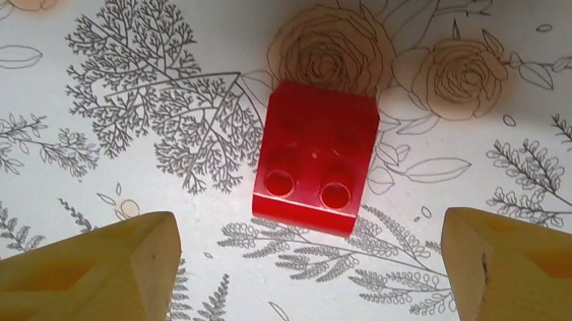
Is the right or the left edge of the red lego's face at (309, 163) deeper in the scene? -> Left
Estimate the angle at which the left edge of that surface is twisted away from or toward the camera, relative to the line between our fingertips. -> Away by 10 degrees
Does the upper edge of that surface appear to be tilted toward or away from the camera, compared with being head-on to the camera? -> Toward
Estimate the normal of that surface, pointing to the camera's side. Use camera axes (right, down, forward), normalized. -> (-0.22, 0.36, -0.91)
